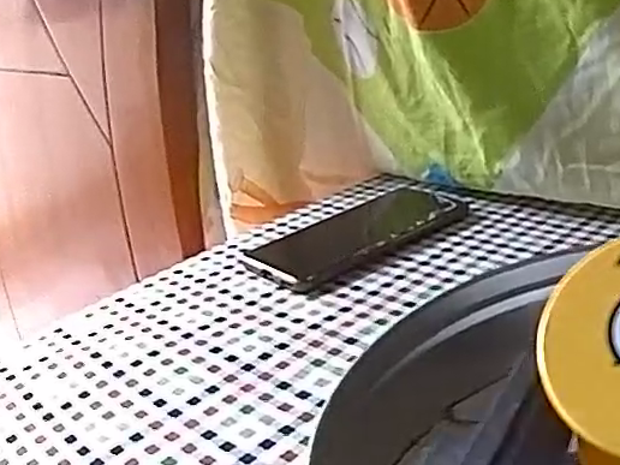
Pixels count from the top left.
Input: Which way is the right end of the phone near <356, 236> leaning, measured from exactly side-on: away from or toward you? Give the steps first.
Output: Ends: right <462, 191>; left <251, 282>
Axis, left to right (right, down, forward): x=0.81, y=-0.31, z=0.49
Result: Away
